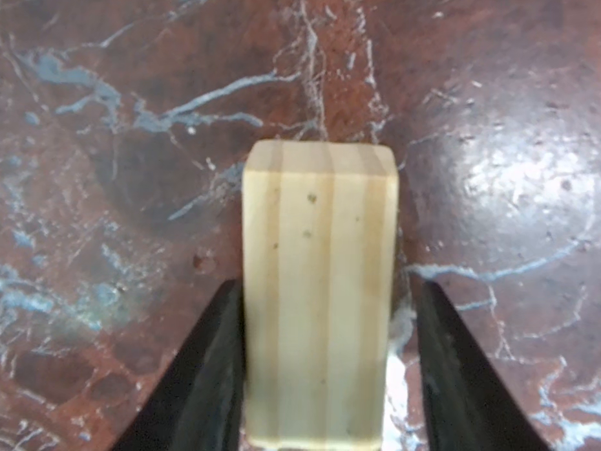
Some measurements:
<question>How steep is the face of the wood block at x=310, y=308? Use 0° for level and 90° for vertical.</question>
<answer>1°</answer>
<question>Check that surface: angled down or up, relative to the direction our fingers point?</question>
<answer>up</answer>
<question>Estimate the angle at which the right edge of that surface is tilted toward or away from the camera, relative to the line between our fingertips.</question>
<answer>toward the camera by 1°</answer>
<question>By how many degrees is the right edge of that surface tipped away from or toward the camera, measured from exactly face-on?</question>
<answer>toward the camera by 5°</answer>
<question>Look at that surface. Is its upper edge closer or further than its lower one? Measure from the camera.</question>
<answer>closer</answer>
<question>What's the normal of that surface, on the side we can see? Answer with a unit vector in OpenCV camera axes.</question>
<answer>[-0.09, 0.52, -0.85]</answer>
